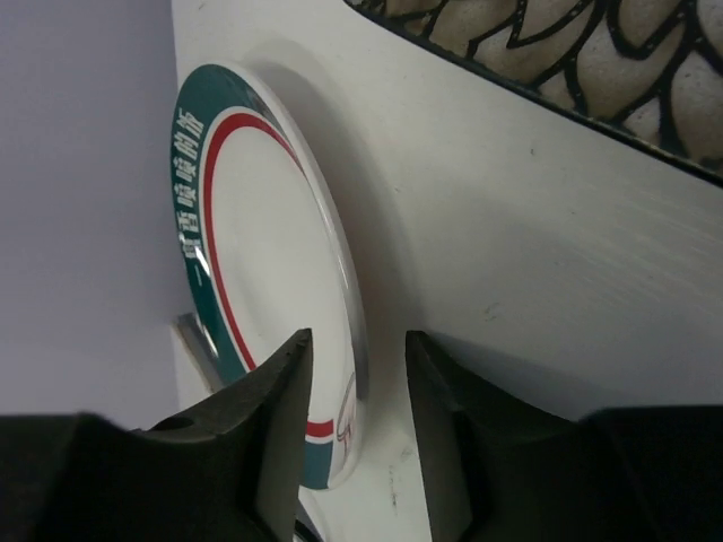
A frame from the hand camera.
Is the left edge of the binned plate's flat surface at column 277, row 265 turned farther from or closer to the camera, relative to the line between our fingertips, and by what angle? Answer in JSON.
{"direction": "farther", "degrees": 52}
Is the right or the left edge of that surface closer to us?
right
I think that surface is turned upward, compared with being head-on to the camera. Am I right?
no
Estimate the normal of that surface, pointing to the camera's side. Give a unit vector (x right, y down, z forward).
x=-0.79, y=0.25, z=-0.55
